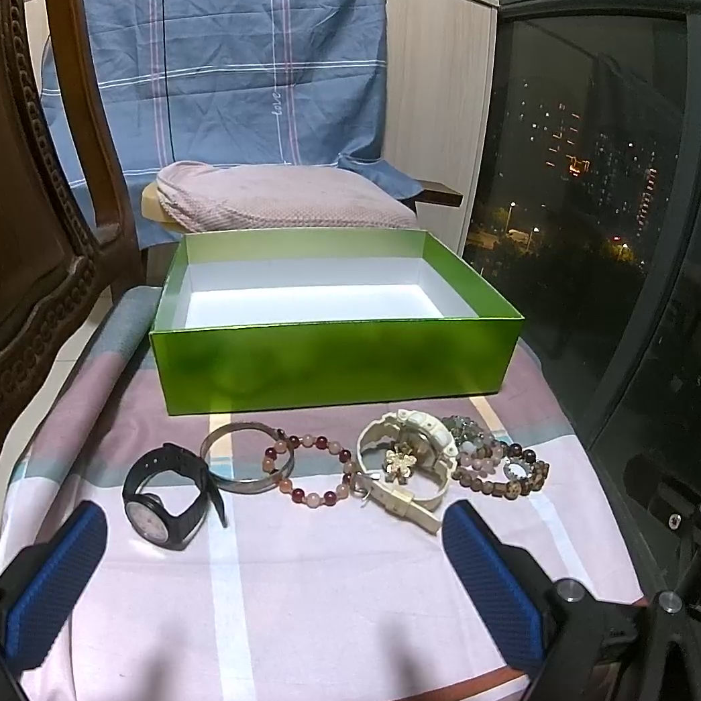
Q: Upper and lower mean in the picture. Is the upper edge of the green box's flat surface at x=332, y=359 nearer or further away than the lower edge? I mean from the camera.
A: nearer
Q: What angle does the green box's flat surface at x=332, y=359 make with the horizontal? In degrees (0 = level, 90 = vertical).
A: 90°
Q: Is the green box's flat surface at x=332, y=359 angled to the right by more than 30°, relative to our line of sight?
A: no
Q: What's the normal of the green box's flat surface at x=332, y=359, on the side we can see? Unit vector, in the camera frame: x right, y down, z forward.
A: x=0.23, y=0.56, z=-0.79
